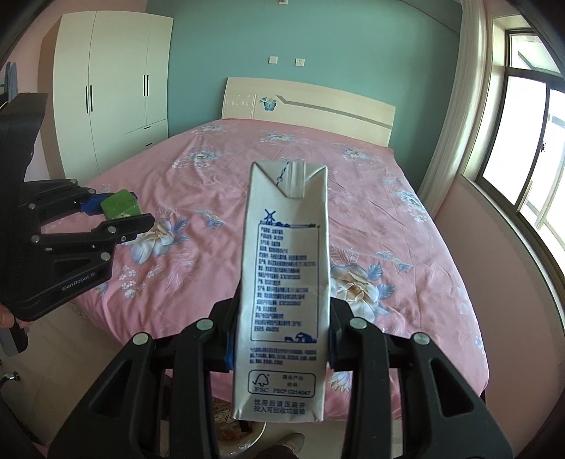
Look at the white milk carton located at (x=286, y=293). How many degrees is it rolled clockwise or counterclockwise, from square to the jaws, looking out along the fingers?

3 degrees clockwise

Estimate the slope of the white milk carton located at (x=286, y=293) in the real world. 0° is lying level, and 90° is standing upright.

30 degrees

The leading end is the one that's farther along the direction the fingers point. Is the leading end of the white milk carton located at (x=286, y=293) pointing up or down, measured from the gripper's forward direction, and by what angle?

54 degrees up

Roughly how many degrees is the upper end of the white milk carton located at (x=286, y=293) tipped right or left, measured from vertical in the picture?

2 degrees right

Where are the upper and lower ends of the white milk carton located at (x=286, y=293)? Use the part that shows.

(x=290, y=160) and (x=280, y=422)

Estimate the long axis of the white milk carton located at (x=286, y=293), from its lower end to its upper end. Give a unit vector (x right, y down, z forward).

[0.04, -0.93, 0.38]

